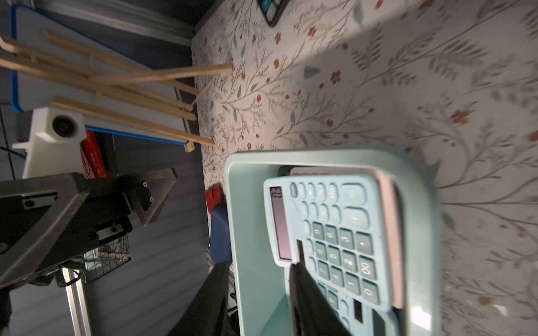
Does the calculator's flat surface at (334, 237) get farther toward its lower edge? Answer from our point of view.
Yes
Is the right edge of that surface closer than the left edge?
Yes
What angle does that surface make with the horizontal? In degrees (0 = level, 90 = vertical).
2 degrees
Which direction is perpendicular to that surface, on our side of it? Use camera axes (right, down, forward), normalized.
x=-0.75, y=0.16, z=-0.64
